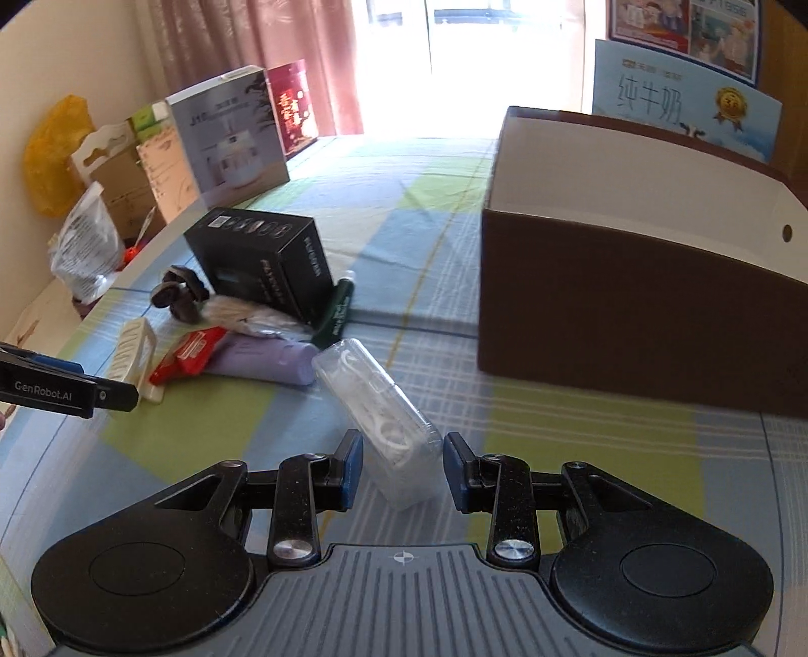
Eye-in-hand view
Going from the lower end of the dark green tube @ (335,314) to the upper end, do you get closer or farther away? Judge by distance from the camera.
Farther away
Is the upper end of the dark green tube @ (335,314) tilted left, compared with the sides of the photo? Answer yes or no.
No
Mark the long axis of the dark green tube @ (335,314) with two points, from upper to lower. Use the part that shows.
(350,279) and (321,350)
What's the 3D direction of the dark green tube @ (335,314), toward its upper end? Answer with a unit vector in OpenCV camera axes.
x=0.19, y=-0.76, z=0.62
